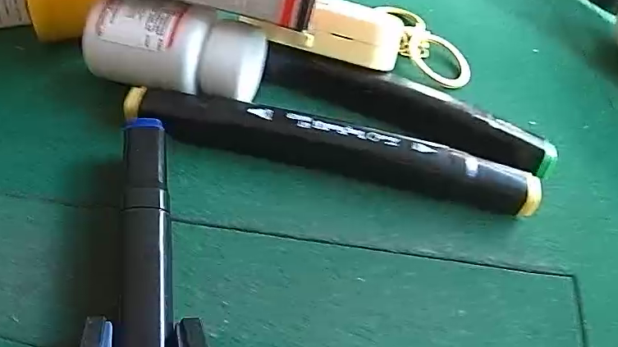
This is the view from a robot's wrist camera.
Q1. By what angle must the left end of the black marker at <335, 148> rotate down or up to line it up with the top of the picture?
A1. Turn it 13 degrees down.

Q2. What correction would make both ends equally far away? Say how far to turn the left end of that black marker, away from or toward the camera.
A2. Turn it 5 degrees away from the camera.

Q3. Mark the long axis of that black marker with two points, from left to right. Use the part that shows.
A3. <123, 107> and <540, 202>

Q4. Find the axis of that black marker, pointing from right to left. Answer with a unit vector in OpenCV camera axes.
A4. [-0.98, -0.21, -0.03]

